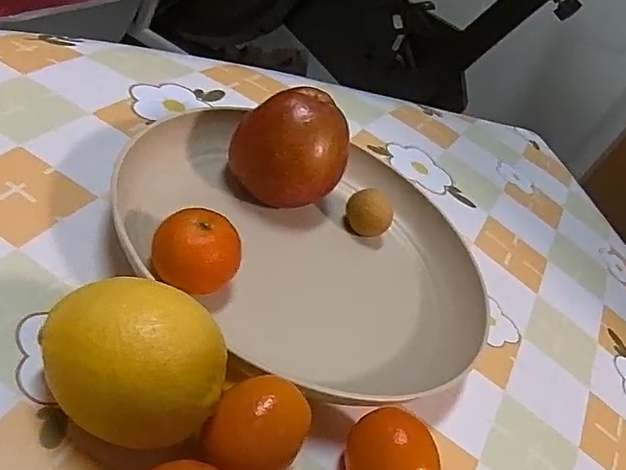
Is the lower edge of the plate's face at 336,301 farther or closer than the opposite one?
closer
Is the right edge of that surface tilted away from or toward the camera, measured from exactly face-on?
away
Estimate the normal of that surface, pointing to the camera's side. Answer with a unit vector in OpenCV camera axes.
x=0.42, y=-0.70, z=-0.58
